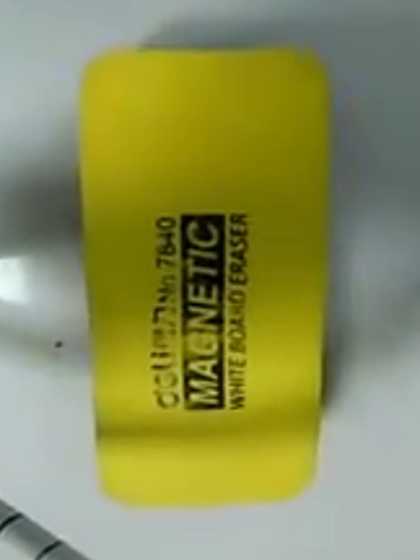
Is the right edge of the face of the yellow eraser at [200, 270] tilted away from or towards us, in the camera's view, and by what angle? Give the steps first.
Normal (right, down, forward): (0.05, 0.33, -0.94)
Result: 2 degrees away
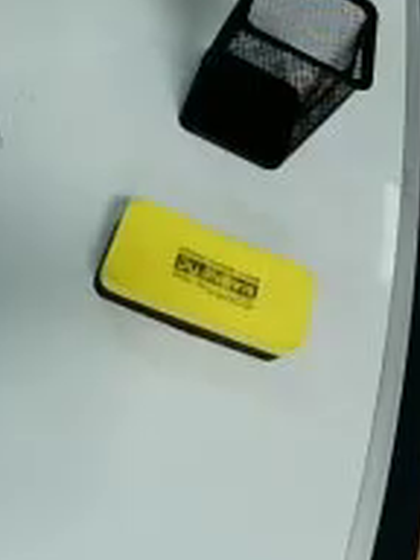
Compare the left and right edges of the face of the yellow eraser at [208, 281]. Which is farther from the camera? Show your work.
Normal (right, down, forward): (0.34, -0.29, -0.90)
Result: Right
